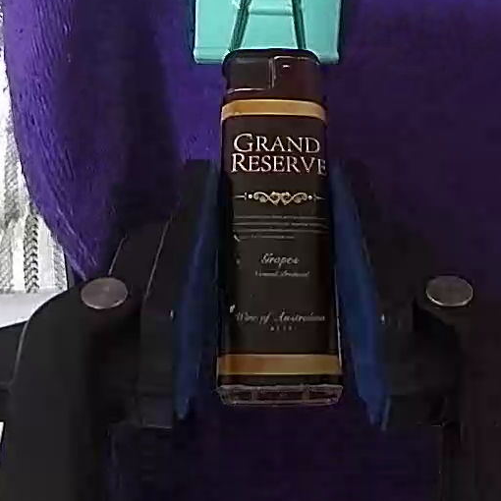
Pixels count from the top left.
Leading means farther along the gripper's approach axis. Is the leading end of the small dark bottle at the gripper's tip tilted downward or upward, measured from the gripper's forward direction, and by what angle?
37 degrees upward
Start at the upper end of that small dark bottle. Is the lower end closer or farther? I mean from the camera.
Closer
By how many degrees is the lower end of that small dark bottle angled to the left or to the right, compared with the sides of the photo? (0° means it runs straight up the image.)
1 degree to the right
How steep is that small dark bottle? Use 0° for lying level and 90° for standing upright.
1 degree
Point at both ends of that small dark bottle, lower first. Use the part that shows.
(278, 406) and (275, 49)
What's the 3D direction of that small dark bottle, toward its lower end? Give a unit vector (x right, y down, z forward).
[-0.01, 0.96, -0.27]
